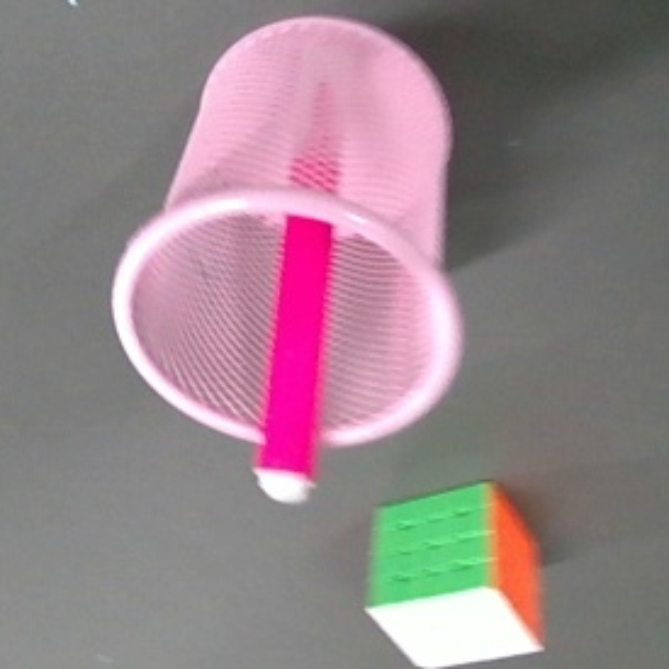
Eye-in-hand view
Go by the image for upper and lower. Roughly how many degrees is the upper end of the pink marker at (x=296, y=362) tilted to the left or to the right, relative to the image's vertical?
5° right

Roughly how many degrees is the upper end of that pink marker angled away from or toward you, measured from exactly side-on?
5° away

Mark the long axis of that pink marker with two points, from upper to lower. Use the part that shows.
(x=309, y=219) and (x=283, y=502)

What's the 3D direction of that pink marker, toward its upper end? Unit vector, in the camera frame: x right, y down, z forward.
(0.09, -0.99, 0.12)

